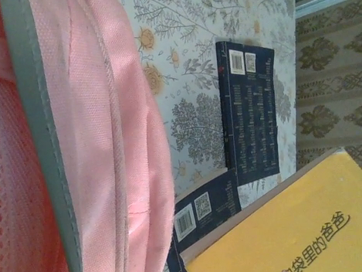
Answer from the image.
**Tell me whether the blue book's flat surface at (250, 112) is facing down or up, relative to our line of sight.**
Up

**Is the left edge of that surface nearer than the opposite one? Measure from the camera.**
Yep

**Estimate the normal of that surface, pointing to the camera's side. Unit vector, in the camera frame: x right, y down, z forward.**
[0.75, -0.10, -0.65]

